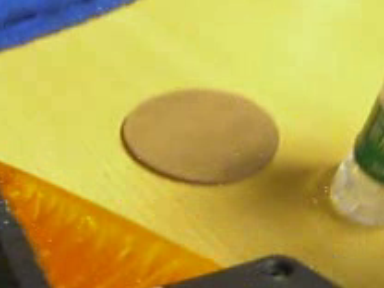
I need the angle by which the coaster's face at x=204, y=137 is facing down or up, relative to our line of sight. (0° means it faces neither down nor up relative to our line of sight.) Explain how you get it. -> Normal (right, down, forward): (0.20, -0.74, -0.64)
Result: 50 degrees up
